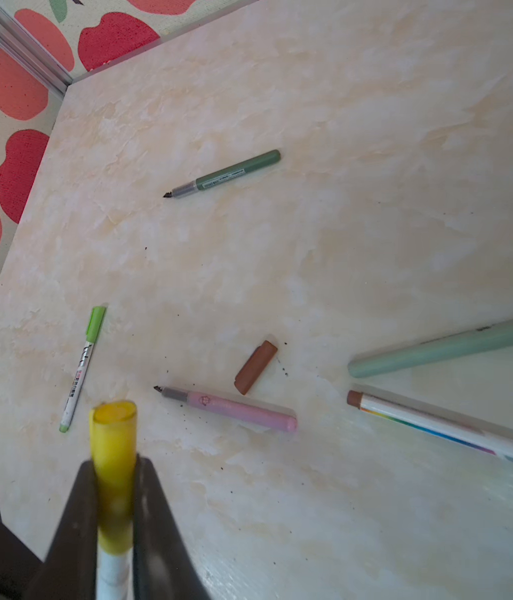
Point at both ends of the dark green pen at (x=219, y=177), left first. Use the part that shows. (x=164, y=198) and (x=280, y=154)
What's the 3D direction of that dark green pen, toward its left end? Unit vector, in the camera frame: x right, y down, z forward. x=-0.93, y=0.11, z=0.34
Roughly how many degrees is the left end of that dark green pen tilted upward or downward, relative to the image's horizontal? Downward by 21 degrees
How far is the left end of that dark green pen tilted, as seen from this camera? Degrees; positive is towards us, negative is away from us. -23
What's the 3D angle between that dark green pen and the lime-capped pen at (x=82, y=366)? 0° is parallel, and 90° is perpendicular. 75 degrees
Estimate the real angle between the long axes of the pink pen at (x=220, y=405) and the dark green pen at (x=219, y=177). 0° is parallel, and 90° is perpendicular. 8 degrees
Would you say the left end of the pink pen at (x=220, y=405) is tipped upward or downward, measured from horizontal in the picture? Upward
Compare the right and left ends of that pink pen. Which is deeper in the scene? The left end
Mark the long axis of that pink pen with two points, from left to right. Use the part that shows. (x=153, y=387) and (x=297, y=426)
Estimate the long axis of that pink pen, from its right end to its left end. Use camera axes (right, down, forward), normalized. x=-0.93, y=-0.03, z=0.35
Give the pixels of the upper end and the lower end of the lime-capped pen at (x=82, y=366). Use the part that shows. (x=101, y=305) and (x=63, y=432)
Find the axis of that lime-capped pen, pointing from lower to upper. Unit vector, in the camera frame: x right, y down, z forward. x=0.24, y=-0.95, z=0.19
